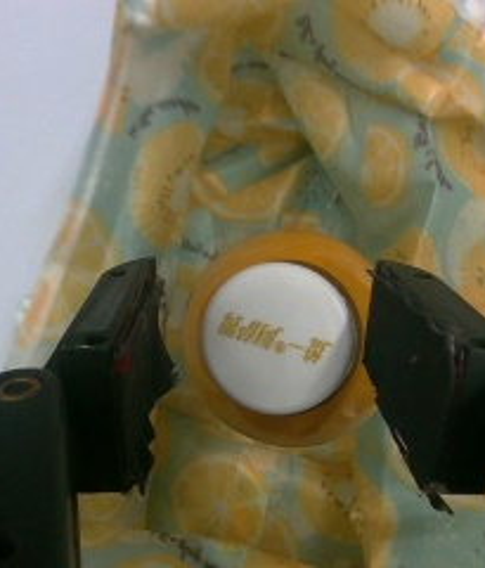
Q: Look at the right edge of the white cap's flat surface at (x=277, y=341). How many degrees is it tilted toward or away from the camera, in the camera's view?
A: toward by 3°
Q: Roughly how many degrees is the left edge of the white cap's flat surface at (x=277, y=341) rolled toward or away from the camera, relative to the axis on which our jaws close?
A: away by 10°
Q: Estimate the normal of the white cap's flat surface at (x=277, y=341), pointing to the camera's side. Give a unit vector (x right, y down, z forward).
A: [-0.12, -0.07, -0.99]
